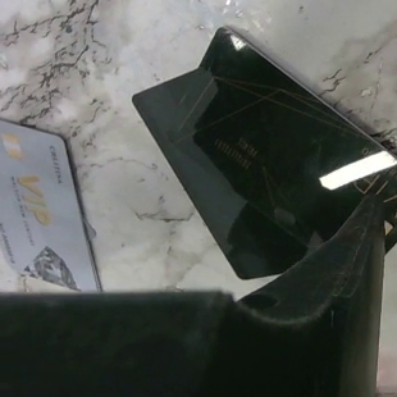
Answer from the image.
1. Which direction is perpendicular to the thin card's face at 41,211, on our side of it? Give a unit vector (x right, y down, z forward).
[-0.57, 0.51, -0.64]
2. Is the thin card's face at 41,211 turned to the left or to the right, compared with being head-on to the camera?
Left.
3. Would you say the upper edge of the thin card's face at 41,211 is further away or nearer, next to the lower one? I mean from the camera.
Nearer.
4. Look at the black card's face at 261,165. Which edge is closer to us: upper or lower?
Upper.
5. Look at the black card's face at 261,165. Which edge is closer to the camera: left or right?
Right.
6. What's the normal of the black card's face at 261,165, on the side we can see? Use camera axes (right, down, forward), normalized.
[-0.57, 0.50, -0.65]
